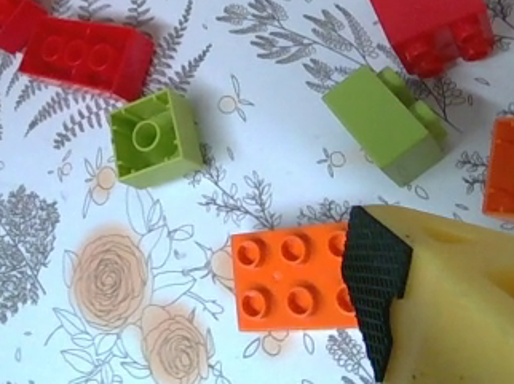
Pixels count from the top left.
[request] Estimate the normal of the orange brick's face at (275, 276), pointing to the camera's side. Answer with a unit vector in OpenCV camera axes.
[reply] [-0.37, -0.18, -0.91]
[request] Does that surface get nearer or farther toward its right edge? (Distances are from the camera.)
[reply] Nearer
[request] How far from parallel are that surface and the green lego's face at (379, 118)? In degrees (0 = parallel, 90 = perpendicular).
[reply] 2°
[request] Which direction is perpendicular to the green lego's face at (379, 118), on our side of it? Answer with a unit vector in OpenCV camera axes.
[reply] [-0.40, -0.15, -0.90]
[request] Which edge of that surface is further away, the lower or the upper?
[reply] Upper
